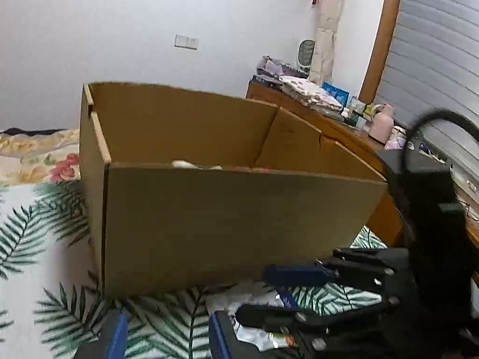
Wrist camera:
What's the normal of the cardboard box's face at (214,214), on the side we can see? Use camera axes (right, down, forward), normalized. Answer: x=0.46, y=0.56, z=-0.69
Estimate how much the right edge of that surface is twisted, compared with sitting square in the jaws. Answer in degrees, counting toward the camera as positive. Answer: -17
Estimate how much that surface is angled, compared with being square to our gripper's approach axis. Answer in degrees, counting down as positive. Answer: 32
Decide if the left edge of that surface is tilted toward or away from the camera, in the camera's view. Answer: Toward
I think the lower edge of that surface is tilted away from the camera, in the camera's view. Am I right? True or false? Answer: True
